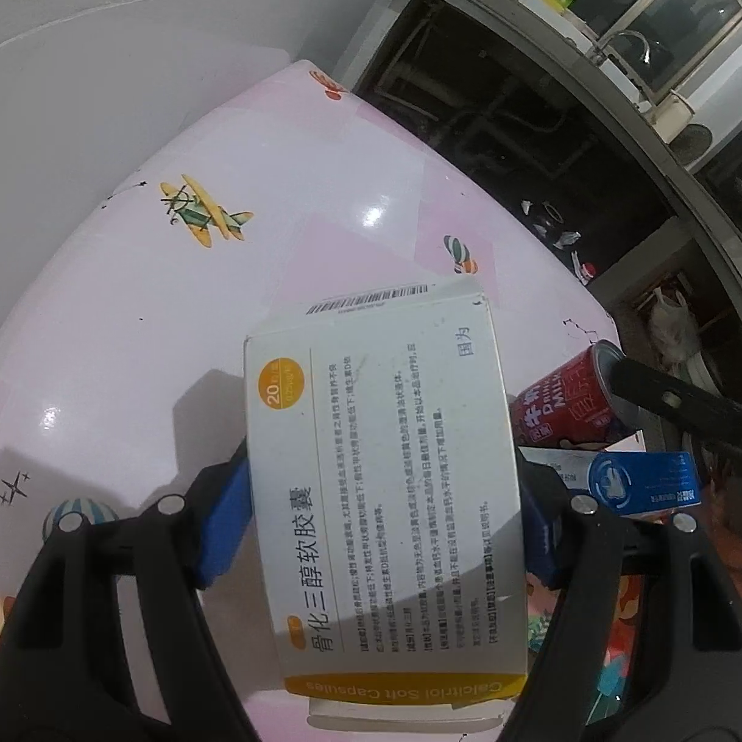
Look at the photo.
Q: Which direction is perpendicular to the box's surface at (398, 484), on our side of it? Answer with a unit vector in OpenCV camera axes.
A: (-0.20, -0.21, -0.96)
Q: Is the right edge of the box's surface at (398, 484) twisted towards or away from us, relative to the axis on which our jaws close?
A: Towards
